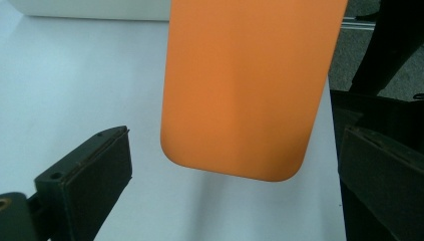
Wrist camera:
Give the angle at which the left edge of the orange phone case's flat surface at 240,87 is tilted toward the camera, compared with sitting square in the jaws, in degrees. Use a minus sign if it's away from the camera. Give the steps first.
Normal (right, down, forward): [-0.10, 0.25, -0.96]
Line between the fingertips: [1.00, 0.00, 0.00]
Result: -6
